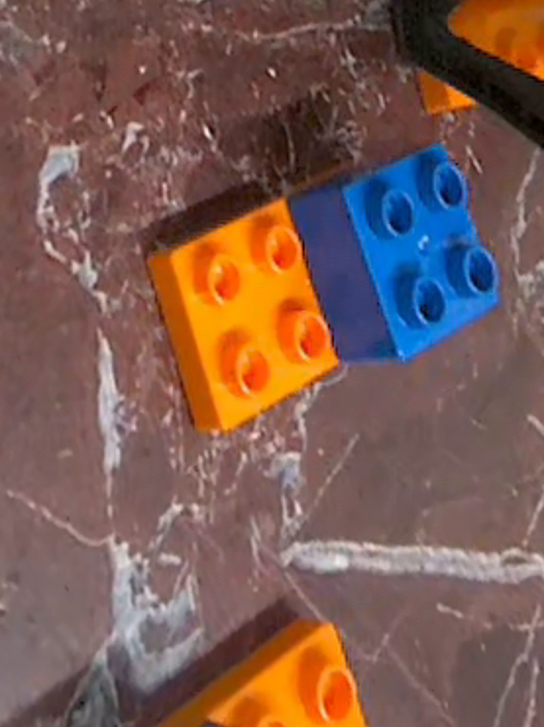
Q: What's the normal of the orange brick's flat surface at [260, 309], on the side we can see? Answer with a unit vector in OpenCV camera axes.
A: [0.56, -0.05, -0.83]
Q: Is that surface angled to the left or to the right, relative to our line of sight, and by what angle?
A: To the right by 34°.
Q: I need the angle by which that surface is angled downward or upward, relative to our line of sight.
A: Upward by 5°.
